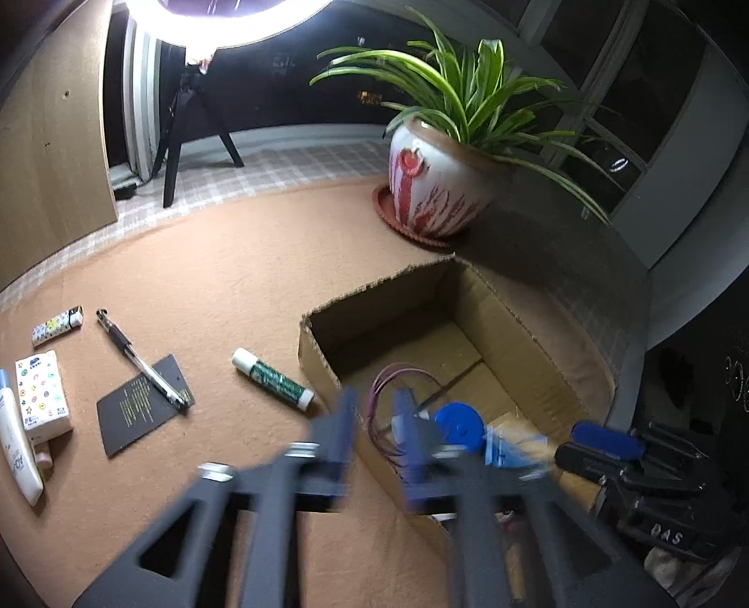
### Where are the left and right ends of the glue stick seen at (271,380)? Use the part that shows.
(233,353) and (311,405)

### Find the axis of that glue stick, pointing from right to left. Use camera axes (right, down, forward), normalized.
x=-0.87, y=-0.49, z=0.07

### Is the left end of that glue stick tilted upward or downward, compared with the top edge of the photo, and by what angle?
Upward by 33 degrees.

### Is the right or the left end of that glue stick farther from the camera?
The left end.

